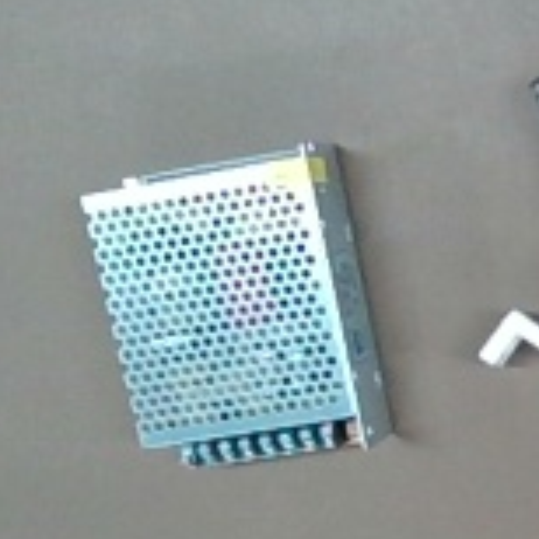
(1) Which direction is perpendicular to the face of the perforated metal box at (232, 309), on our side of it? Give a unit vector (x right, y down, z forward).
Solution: [-0.39, 0.09, -0.91]
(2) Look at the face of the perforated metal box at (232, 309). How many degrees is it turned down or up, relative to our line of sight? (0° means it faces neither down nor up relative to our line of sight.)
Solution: 8° down
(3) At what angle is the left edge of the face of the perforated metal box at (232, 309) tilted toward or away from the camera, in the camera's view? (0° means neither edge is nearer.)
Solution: 25° away
